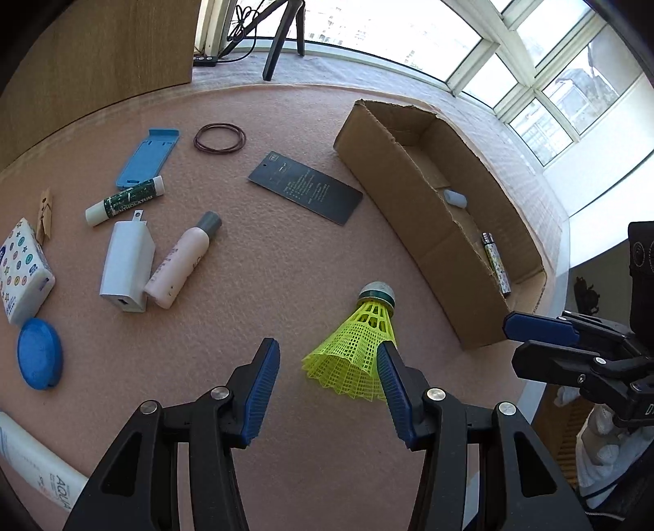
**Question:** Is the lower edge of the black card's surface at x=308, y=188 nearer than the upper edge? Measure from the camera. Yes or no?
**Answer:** yes

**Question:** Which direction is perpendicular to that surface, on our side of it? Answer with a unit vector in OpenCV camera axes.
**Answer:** (0.35, -0.42, -0.84)

